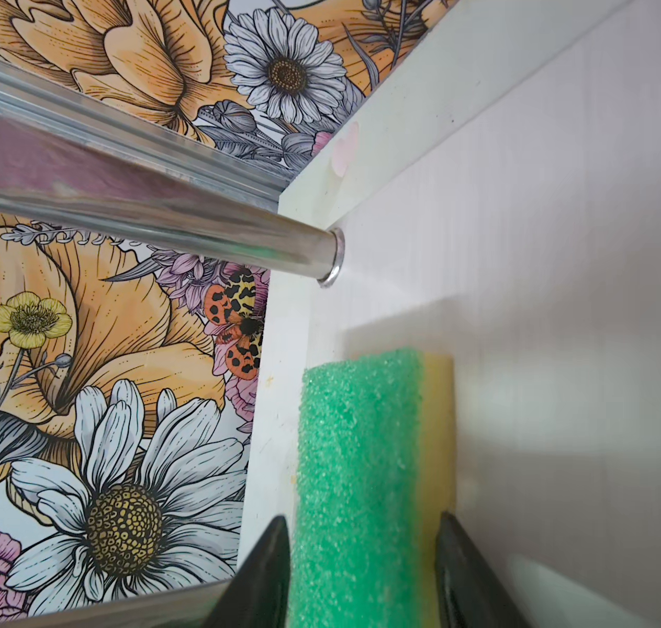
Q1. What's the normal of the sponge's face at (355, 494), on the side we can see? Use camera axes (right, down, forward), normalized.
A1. (-0.84, -0.23, -0.48)

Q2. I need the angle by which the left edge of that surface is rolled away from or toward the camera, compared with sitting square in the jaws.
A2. away by 53 degrees

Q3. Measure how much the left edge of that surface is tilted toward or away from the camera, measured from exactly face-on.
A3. away by 54 degrees

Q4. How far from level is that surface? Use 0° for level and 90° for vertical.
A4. 3 degrees

